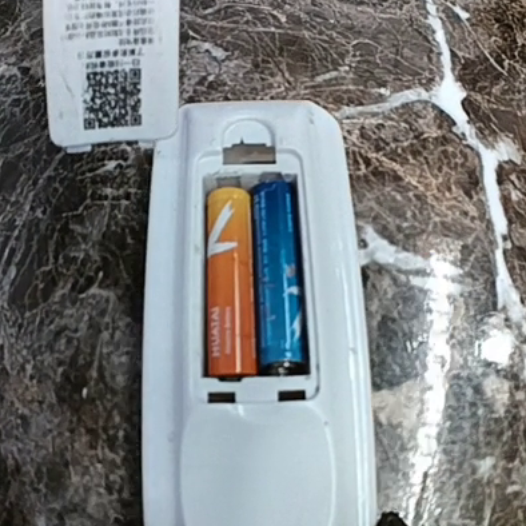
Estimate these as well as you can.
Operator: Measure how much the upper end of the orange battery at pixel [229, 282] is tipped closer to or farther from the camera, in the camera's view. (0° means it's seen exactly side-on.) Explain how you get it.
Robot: Ends: upper [224, 187]; lower [235, 376]
Axis, lower to upper (right, down, forward): [-0.08, -0.92, 0.38]
Result: Farther from the camera by 21°.
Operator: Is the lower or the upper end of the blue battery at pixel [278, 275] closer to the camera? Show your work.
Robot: Ends: upper [271, 176]; lower [285, 374]
Axis, lower to upper (right, down, forward): [-0.06, -0.92, 0.39]
Result: The lower end.
